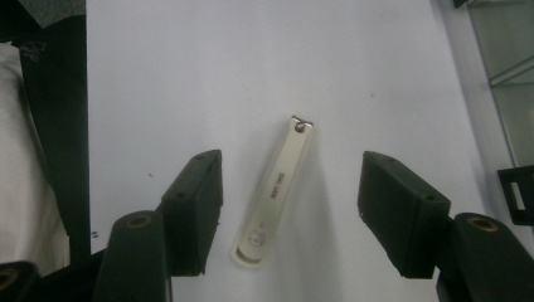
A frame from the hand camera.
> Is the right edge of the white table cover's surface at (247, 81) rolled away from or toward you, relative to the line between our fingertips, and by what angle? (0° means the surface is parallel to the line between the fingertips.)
away from me by 2 degrees
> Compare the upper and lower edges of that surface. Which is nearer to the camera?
the lower edge
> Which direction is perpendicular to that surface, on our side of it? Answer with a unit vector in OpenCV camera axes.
(0.04, -0.17, -0.98)
